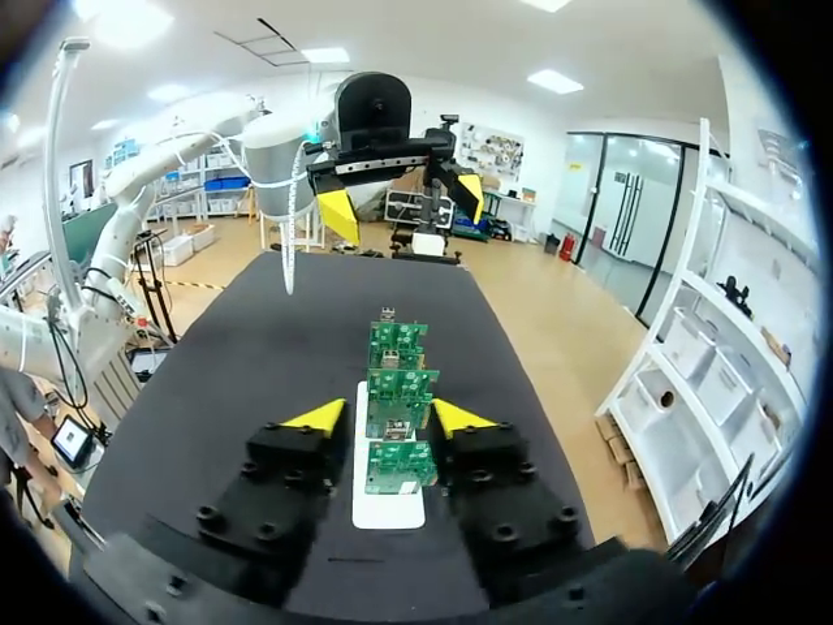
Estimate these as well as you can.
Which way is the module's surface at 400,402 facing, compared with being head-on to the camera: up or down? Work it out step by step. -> Normal (right, down, forward): [0.08, 0.53, -0.84]
Result: down
